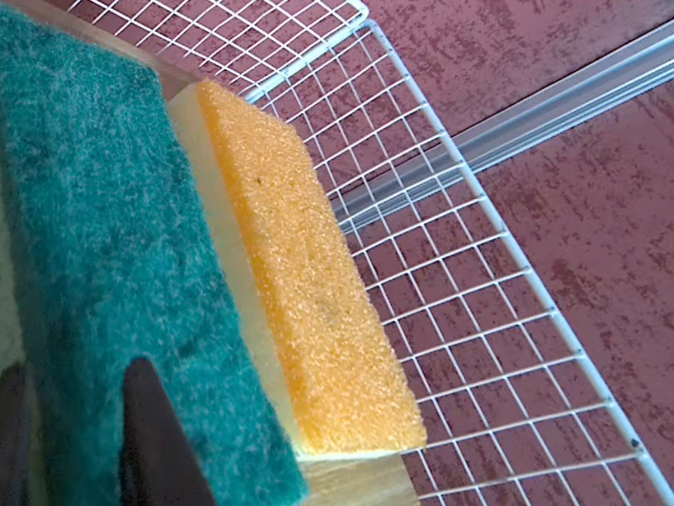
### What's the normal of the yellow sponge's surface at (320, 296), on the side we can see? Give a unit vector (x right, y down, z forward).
(0.84, -0.42, -0.34)

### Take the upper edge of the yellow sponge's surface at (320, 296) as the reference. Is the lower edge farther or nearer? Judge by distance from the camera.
nearer

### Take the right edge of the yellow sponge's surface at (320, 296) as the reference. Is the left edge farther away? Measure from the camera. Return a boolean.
false

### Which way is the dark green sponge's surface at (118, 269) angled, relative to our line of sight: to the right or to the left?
right

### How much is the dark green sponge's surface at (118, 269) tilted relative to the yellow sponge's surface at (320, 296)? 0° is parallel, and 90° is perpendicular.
2 degrees

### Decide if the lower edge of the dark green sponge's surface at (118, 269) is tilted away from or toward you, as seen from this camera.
toward

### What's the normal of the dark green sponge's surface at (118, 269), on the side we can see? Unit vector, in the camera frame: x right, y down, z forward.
(0.82, -0.45, -0.36)

